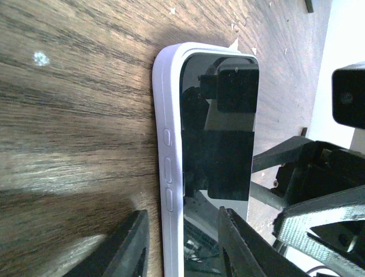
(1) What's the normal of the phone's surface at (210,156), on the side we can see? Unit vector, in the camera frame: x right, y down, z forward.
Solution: [0.41, 0.21, -0.89]
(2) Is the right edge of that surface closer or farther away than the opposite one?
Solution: Farther away
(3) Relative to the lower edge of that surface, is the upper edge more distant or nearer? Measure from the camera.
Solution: Nearer
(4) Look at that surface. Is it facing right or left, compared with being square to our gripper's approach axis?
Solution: Right
